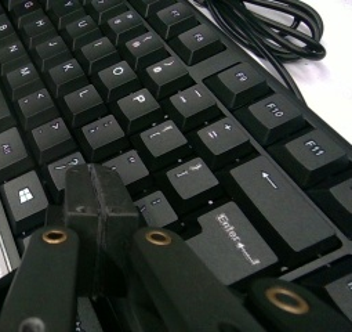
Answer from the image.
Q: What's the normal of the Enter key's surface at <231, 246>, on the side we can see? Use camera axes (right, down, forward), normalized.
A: (0.14, -0.44, -0.89)
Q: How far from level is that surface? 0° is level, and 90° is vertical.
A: 1°
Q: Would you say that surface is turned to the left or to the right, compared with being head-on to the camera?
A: to the right
